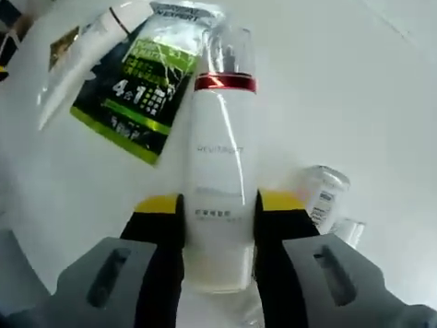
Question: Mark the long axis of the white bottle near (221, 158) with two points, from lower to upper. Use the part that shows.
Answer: (219, 292) and (223, 21)

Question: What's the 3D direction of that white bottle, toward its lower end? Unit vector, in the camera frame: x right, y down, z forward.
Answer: x=-0.02, y=0.99, z=-0.10

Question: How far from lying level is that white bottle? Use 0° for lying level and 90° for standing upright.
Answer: 3°

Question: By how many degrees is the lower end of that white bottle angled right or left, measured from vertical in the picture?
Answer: 1° left

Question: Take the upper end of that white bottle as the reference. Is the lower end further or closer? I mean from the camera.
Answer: Closer

